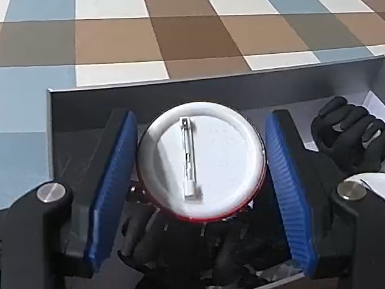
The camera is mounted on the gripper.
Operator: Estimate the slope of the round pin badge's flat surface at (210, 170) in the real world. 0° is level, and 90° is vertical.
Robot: 23 deg
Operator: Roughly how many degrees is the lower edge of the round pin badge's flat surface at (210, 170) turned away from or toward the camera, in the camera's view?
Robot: 19 deg toward
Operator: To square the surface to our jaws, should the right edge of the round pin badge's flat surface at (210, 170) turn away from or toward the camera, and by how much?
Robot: turn it 6 deg away from the camera
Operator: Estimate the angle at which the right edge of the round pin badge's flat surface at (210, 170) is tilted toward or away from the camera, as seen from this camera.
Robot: 4 deg toward
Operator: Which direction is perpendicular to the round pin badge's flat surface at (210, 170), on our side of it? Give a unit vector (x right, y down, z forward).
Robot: x=-0.10, y=-0.38, z=-0.92
